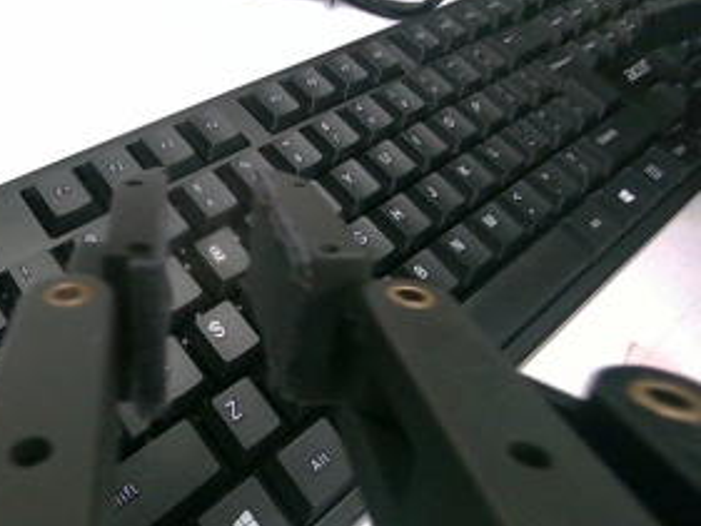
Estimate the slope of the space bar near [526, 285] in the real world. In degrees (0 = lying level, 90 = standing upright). 1 degree.
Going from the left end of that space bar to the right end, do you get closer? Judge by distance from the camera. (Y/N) N
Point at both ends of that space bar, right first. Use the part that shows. [579, 239] and [478, 327]
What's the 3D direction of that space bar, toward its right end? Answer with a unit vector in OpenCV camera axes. x=0.63, y=-0.44, z=0.64
